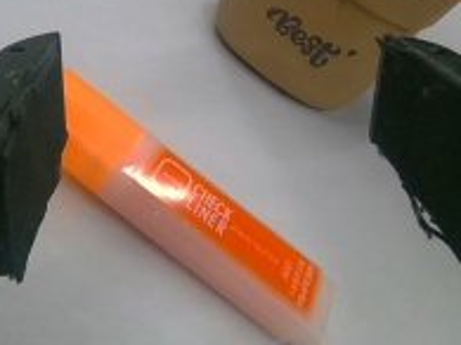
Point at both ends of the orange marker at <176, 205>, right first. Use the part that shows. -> <325, 330> and <44, 93>
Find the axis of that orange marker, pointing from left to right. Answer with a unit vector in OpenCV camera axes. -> x=0.76, y=0.63, z=0.15
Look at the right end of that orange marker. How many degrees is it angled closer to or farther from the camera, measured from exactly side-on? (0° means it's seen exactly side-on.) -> Farther from the camera by 7 deg.
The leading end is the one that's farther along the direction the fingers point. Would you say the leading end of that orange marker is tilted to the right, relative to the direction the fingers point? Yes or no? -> No.
